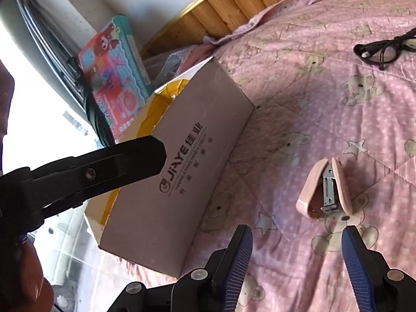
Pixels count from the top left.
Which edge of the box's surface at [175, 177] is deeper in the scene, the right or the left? right
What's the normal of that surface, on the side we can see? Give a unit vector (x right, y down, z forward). [0.58, -0.03, -0.81]
